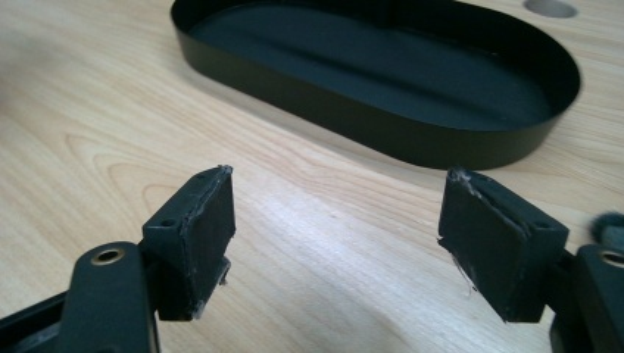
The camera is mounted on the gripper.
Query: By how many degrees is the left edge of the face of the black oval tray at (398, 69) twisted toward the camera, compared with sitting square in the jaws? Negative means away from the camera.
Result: -1
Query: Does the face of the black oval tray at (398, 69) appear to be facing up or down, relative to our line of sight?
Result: up
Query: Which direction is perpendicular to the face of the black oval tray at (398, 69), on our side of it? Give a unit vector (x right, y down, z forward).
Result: (-0.01, -0.64, -0.77)
